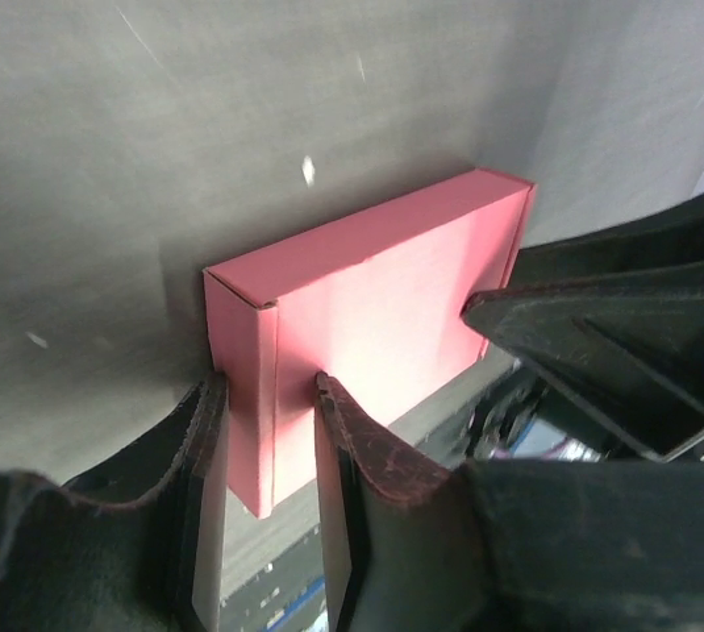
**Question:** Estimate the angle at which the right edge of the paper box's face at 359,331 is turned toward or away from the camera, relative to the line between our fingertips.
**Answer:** Away from the camera by 40°

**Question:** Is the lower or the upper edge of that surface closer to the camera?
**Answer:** The upper edge

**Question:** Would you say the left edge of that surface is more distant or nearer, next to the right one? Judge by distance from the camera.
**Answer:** Nearer

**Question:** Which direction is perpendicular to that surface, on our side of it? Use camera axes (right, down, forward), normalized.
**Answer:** x=0.73, y=0.44, z=-0.53

